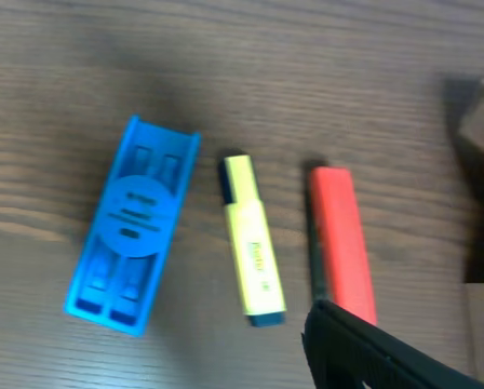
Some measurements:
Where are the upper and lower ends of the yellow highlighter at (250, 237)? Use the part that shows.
(233, 155) and (267, 326)
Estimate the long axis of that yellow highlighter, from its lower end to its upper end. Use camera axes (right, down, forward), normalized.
x=-0.19, y=-0.97, z=0.16
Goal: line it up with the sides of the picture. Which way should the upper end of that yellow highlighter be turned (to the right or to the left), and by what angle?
turn it 11° to the right
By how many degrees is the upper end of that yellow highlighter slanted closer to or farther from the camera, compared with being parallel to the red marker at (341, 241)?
12° closer to the camera
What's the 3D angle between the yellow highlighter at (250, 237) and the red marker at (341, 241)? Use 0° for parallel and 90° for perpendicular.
13°
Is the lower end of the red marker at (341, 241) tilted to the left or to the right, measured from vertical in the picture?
to the right
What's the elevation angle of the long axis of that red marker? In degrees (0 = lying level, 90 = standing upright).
8°
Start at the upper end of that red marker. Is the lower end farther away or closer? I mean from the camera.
closer
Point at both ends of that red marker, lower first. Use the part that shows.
(357, 323) and (327, 166)
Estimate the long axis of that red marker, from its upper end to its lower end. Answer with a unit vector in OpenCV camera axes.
x=0.08, y=0.93, z=-0.36
